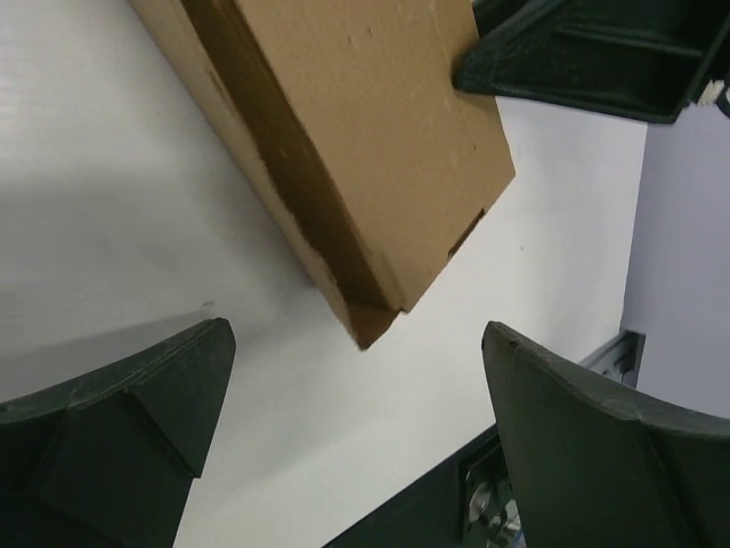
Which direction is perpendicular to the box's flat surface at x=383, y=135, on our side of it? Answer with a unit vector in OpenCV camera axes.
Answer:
[0.69, 0.16, -0.71]
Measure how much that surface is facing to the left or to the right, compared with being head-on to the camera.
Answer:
46 degrees right
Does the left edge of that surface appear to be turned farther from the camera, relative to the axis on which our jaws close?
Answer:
no
